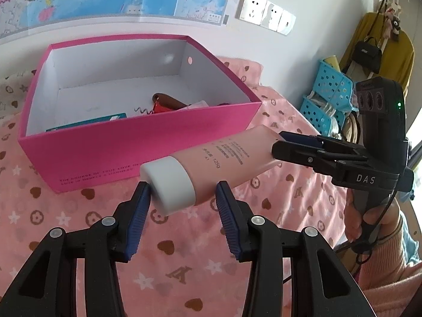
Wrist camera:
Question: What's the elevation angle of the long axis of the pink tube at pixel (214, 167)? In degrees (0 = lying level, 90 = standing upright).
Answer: 3°.

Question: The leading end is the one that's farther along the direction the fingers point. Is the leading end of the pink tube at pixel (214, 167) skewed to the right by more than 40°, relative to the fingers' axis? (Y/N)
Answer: Y

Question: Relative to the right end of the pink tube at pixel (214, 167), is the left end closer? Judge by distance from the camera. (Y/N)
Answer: Y

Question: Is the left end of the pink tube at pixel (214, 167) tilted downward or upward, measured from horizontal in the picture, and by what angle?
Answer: 23° down.

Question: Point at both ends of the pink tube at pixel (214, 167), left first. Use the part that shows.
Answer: (145, 194) and (281, 136)

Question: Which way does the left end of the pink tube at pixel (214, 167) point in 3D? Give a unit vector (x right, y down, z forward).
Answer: x=-0.75, y=0.28, z=-0.60

